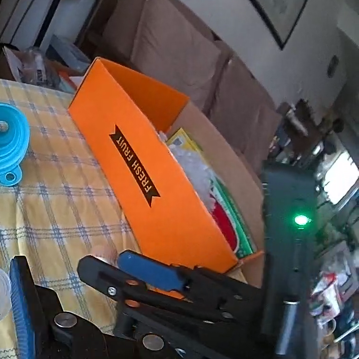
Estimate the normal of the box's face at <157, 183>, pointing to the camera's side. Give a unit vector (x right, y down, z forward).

x=-0.59, y=0.01, z=-0.81

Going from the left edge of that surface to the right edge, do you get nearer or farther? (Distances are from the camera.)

Nearer.

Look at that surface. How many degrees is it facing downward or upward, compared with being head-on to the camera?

1 degree down.

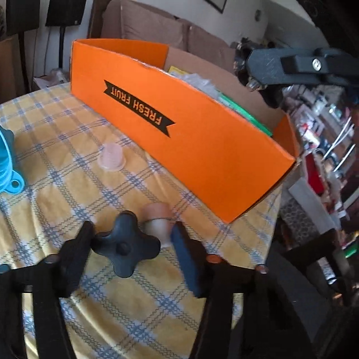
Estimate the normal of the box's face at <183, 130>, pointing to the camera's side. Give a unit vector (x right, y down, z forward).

x=-0.58, y=0.51, z=-0.63

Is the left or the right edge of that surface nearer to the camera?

Right.

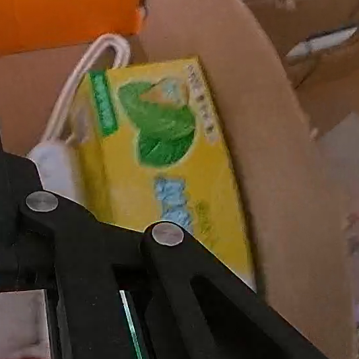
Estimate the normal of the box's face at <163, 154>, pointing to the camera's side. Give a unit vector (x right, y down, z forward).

x=0.38, y=-0.22, z=-0.90

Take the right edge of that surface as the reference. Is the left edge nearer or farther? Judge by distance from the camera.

Nearer.

